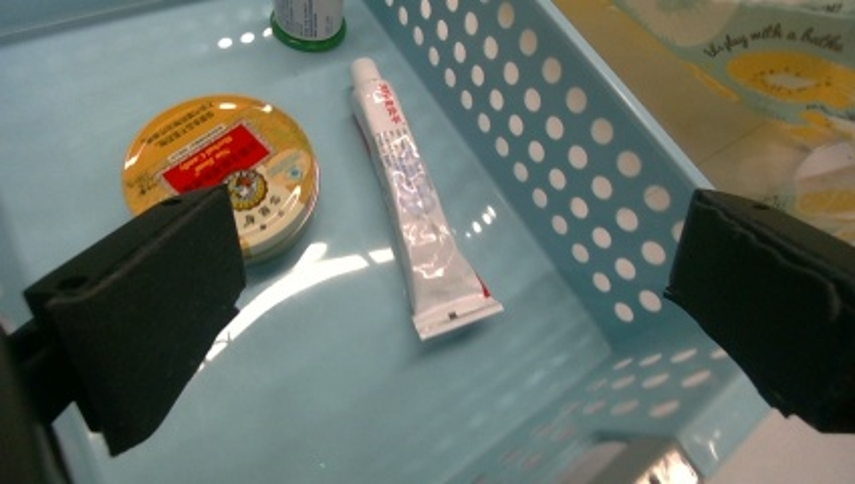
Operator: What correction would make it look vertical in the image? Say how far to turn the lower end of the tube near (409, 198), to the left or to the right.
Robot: turn it 20° left
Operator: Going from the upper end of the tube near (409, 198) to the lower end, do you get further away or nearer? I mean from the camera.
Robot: nearer
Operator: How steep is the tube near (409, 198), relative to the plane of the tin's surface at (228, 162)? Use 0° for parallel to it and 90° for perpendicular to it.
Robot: 1°
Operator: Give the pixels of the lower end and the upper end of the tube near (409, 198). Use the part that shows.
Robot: (458, 328) and (358, 59)
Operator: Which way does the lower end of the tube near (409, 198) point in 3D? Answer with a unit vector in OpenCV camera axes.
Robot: x=0.33, y=0.90, z=-0.27
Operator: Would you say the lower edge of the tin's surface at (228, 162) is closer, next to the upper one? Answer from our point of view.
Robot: yep
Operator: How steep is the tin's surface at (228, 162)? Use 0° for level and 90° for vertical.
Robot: 2°
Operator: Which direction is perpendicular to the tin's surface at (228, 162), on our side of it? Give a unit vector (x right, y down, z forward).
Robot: x=0.19, y=-0.36, z=-0.91
